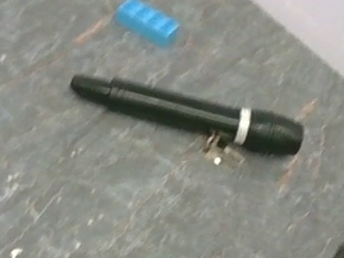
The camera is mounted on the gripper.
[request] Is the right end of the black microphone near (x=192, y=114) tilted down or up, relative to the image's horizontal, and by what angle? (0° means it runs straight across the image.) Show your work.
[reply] Ends: right (x=301, y=143); left (x=70, y=82)
Result: Down by 15°
